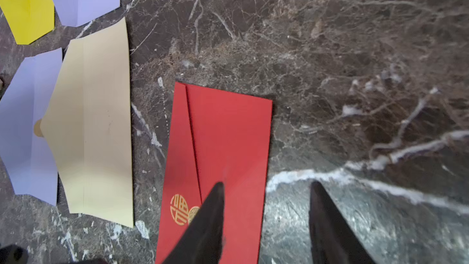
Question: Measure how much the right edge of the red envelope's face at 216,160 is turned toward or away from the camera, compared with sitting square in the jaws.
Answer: toward by 27°

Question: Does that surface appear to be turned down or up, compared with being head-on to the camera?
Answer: down

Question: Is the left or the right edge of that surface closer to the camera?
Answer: right

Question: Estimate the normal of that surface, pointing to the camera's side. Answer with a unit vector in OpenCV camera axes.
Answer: x=-0.58, y=0.14, z=-0.80

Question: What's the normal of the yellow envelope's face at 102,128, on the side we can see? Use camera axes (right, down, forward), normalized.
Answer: x=-0.57, y=0.16, z=-0.80

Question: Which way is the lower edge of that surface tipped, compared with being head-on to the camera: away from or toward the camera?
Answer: away

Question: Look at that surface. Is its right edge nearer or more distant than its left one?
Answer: nearer

